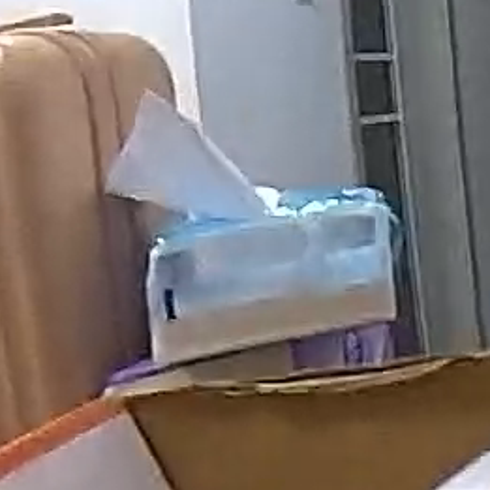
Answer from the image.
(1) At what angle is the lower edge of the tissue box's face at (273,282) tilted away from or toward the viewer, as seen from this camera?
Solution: Away from the viewer by 5°.
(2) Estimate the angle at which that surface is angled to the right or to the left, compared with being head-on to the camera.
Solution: To the left by 2°.
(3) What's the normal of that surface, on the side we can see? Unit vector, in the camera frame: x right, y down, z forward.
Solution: (-0.06, 0.07, -1.00)
